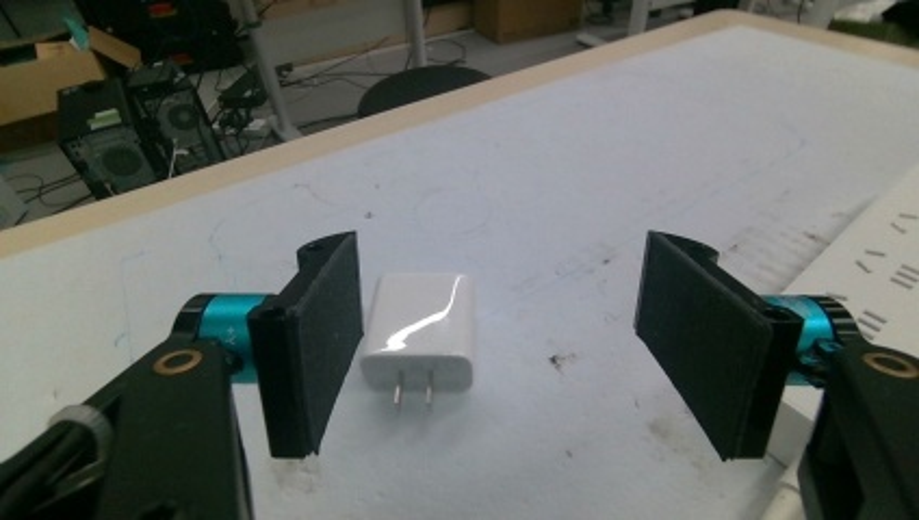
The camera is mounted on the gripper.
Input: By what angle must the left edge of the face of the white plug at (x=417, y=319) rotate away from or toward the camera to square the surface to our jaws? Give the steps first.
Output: Normal (right, down, forward): [-0.05, -0.74, -0.67]
Line between the fingertips: [1.00, 0.00, 0.00]
Result: Turn it toward the camera by 3 degrees
